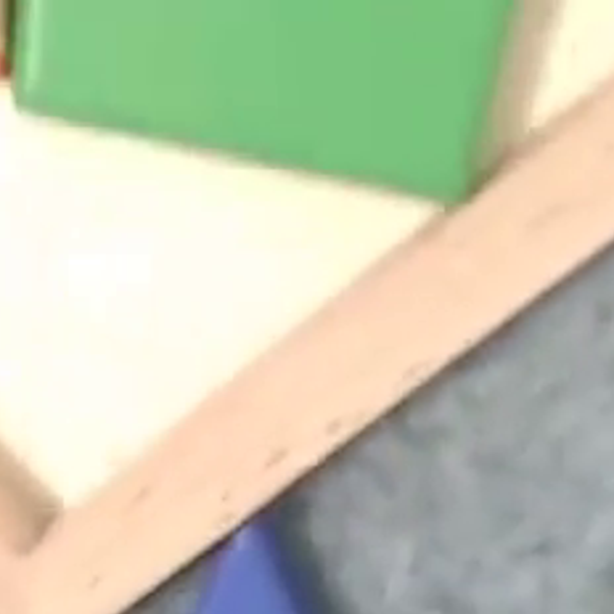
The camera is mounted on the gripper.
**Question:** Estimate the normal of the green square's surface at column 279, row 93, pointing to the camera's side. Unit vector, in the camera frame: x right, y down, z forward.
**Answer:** (0.02, 0.25, -0.97)

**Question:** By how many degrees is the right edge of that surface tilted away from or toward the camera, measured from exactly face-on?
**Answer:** 0 degrees

